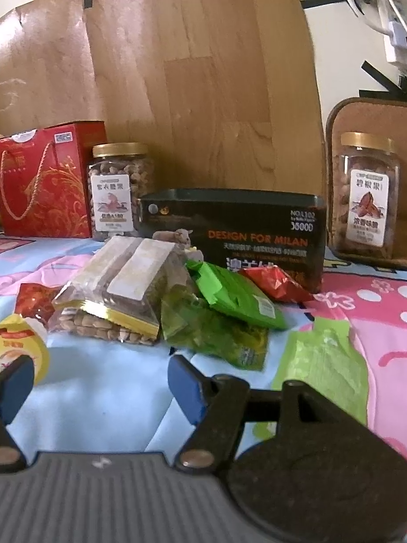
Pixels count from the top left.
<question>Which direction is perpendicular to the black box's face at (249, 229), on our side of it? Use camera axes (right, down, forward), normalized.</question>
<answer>(-0.27, 0.30, -0.92)</answer>
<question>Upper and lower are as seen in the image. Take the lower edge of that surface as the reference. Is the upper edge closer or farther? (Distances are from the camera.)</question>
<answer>Closer</answer>
